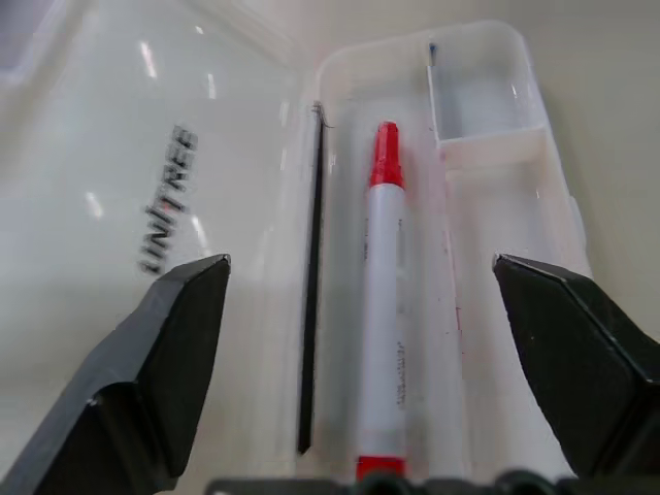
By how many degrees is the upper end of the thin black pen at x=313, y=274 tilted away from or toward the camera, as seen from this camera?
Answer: Away by 28 degrees
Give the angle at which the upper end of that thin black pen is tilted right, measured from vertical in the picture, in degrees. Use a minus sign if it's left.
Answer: 3
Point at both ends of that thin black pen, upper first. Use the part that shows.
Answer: x=323, y=103 and x=303, y=454
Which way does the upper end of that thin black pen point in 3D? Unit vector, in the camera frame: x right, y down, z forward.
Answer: (0.03, -0.89, 0.46)
